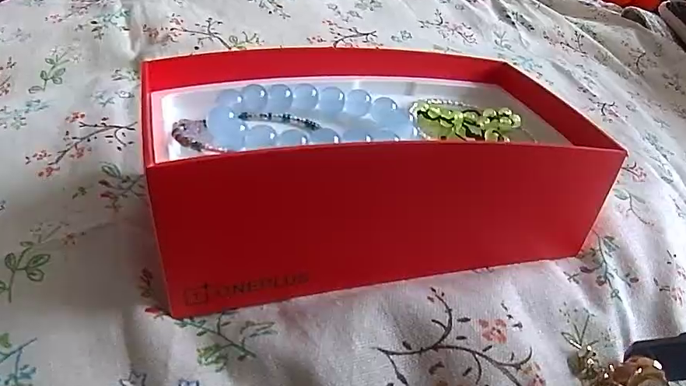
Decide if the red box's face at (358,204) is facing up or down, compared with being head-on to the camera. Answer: down
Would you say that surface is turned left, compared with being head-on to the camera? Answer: no
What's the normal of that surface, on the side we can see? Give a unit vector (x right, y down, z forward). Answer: (0.34, 0.53, -0.78)
